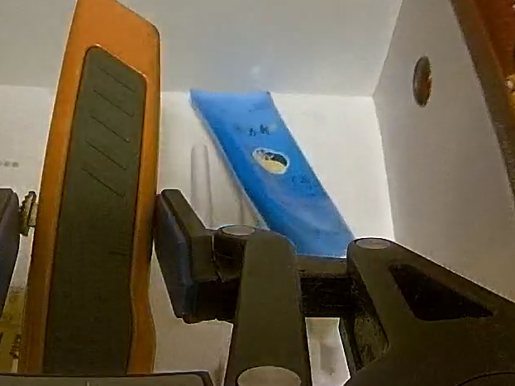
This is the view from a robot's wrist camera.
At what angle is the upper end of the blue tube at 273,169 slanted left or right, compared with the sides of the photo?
left by 35°

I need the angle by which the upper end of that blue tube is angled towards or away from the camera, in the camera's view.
away from the camera by 43°

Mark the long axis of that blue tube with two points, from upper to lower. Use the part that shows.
208,77 and 335,261

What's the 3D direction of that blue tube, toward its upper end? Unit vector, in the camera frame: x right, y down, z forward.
(-0.41, -0.64, 0.65)

